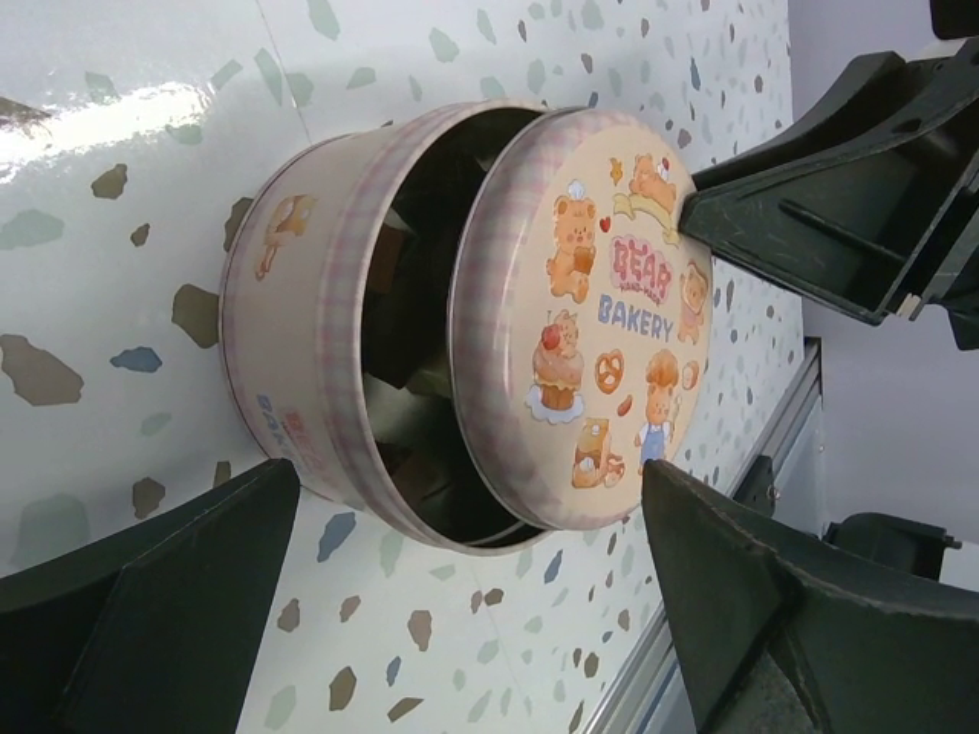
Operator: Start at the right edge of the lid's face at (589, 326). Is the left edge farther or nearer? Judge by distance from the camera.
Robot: nearer
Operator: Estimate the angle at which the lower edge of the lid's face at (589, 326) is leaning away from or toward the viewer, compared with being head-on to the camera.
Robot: away by 5°
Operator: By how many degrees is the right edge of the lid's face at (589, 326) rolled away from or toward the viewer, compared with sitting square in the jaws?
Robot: away by 46°
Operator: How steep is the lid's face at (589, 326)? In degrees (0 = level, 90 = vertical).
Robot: 2°
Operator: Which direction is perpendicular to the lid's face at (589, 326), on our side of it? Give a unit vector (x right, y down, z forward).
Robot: [0.71, 0.09, -0.69]
